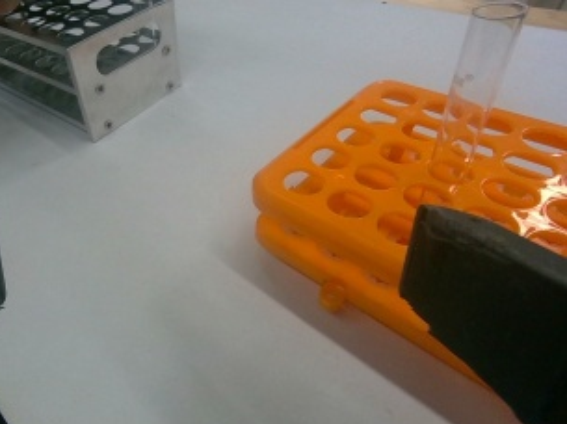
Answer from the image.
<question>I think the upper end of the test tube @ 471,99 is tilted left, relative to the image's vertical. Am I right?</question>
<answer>Nope.</answer>
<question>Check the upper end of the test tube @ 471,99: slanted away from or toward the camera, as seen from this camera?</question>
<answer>Toward.</answer>
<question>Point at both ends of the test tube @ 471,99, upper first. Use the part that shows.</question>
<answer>504,2 and 443,182</answer>
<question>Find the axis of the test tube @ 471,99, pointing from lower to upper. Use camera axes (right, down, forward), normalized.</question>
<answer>[-0.03, -0.70, -0.71]</answer>
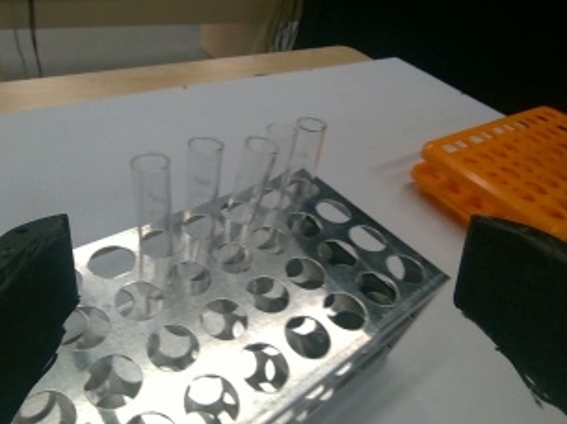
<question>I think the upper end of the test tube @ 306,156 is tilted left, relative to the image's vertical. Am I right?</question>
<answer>Nope.</answer>
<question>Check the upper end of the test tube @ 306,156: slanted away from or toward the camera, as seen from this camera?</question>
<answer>Toward.</answer>
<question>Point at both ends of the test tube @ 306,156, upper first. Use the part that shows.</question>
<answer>315,117 and 297,194</answer>
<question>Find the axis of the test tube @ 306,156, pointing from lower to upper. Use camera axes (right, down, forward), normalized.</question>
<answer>[0.16, -0.77, -0.62]</answer>
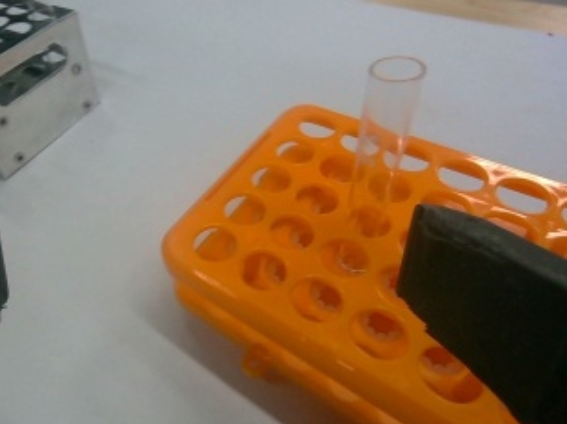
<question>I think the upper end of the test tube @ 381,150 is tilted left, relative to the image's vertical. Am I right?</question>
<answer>Nope.</answer>
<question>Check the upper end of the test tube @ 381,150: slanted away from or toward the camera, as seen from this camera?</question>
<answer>Toward.</answer>
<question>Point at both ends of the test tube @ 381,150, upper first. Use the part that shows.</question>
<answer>398,56 and 365,236</answer>
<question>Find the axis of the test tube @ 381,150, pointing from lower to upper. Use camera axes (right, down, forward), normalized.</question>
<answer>[-0.06, -0.59, -0.81]</answer>
